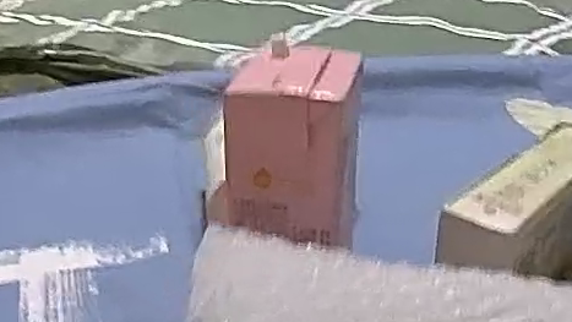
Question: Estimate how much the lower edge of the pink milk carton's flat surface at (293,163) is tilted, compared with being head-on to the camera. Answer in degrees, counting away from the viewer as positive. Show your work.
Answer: Normal (right, down, forward): x=-0.21, y=0.42, z=-0.88
Result: 25

